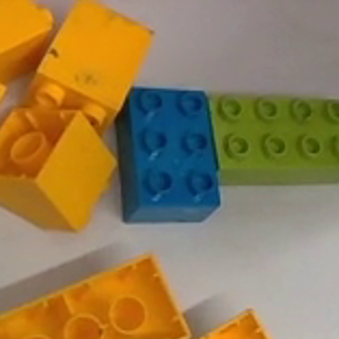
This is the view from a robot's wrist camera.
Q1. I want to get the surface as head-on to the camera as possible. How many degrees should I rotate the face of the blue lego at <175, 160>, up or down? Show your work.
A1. Normal (right, down, forward): [0.34, -0.38, -0.86]
Result: Turn it down by 25°.

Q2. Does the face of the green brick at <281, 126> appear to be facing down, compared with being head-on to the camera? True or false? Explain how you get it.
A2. Normal (right, down, forward): [0.31, -0.40, -0.86]
Result: False.

